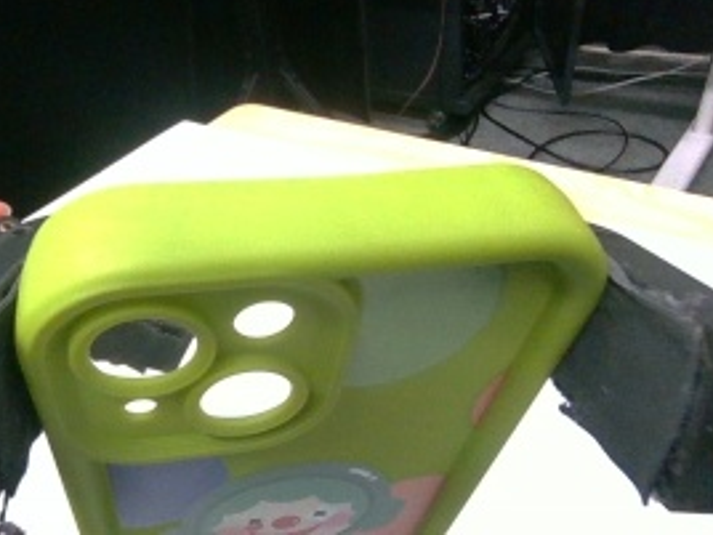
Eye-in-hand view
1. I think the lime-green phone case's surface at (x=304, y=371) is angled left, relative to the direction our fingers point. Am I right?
no
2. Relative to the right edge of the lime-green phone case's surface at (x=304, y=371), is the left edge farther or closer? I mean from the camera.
closer
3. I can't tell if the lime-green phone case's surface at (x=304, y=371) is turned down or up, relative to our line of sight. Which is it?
down
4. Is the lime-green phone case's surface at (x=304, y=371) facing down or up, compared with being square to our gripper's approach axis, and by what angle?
18 deg down
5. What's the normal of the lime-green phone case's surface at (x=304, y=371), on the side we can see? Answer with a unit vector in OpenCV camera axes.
(0.30, 0.65, -0.70)
